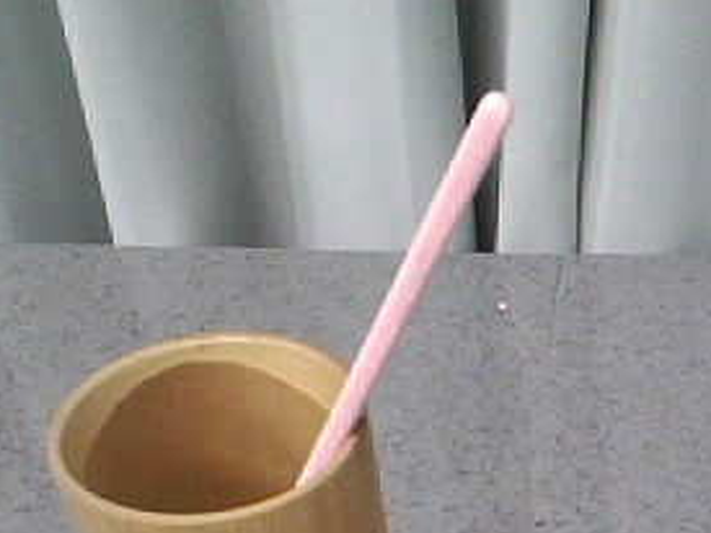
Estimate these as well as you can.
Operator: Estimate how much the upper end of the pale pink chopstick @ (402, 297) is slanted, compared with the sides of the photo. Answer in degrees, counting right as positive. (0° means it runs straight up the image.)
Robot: 26
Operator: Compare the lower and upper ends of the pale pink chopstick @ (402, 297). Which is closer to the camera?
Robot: upper
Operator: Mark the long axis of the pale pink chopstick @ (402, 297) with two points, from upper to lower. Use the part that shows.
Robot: (503, 94) and (307, 489)
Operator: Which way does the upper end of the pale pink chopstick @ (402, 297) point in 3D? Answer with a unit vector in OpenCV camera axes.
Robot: [0.37, -0.76, -0.54]
